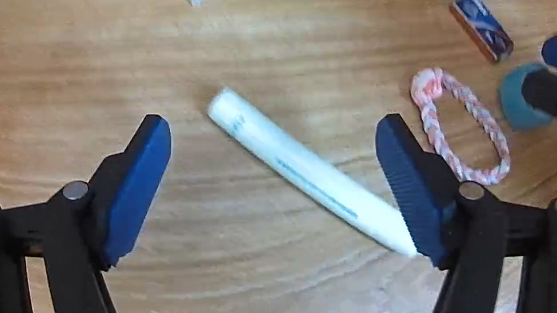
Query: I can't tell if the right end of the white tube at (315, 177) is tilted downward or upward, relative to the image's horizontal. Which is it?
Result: Downward.
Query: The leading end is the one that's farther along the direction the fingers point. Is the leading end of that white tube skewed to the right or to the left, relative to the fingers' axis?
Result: To the left.
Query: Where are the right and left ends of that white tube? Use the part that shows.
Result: (420, 248) and (214, 97)
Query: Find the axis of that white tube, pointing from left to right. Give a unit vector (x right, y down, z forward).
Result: x=0.78, y=0.62, z=-0.09
